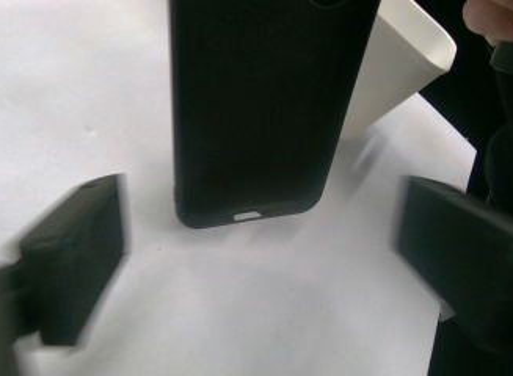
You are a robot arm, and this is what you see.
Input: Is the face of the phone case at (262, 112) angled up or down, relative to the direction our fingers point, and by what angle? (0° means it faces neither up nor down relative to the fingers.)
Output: down by 20°
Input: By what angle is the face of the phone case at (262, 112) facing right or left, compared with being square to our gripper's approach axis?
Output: right by 18°
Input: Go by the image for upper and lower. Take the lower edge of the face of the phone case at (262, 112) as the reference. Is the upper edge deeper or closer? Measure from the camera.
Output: closer
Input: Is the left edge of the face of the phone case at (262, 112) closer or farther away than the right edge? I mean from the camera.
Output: closer
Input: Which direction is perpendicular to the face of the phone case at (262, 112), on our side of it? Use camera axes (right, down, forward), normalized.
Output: (0.35, 0.58, -0.73)
